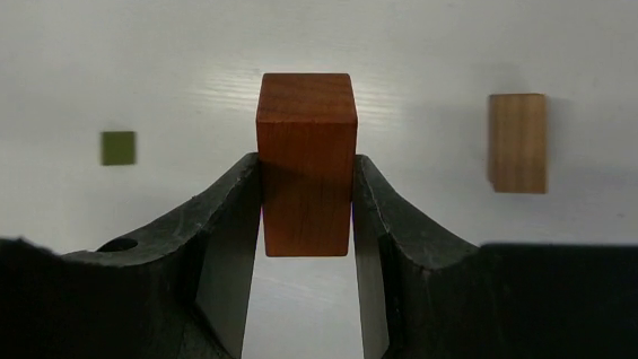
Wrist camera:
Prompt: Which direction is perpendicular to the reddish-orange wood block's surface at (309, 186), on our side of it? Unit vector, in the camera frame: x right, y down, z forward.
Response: [-0.02, 0.62, -0.78]

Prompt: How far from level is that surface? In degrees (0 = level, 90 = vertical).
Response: 32°.

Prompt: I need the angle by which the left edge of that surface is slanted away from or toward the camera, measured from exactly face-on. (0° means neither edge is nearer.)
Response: Away from the camera by 3°.

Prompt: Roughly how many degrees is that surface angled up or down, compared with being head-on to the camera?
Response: Down by 39°.

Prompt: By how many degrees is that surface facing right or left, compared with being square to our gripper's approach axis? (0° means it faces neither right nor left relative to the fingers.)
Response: 0°.

